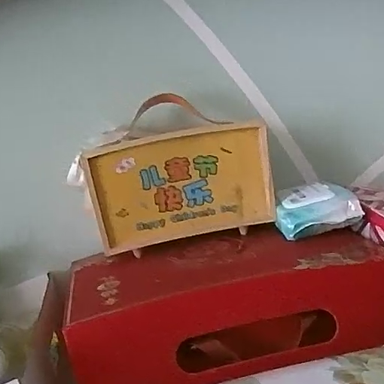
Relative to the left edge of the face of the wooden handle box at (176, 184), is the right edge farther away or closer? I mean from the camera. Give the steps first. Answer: Normal (right, down, forward): (0.17, 0.12, -0.98)
Result: farther away
